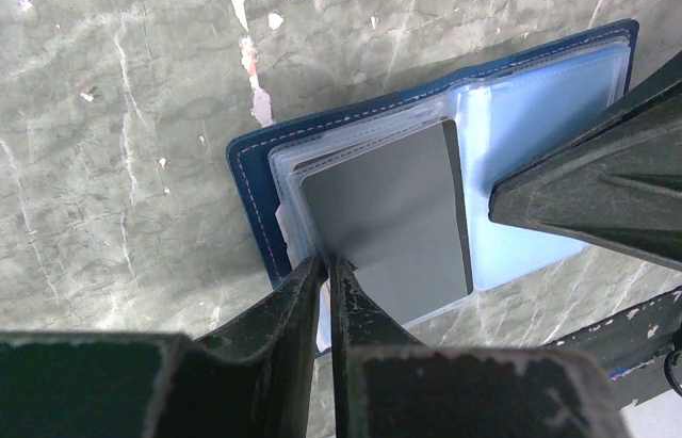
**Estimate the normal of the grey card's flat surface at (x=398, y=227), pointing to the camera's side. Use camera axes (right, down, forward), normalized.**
(0.29, 0.49, -0.82)

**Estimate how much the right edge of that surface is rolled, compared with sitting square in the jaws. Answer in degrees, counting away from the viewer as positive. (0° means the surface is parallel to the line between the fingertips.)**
18

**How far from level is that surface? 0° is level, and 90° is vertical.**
5 degrees

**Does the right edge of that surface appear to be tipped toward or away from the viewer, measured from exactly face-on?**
away

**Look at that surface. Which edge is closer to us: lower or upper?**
upper

